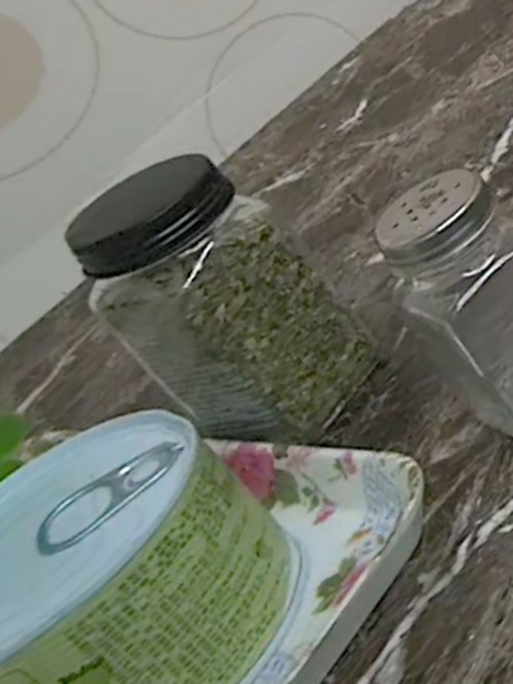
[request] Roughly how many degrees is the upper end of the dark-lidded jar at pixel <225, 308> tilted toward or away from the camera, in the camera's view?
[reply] 24° toward
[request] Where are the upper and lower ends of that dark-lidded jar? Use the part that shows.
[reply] <116, 184> and <329, 426>
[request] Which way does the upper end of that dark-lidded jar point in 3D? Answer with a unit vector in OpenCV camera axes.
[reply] x=-0.56, y=-0.70, z=-0.44
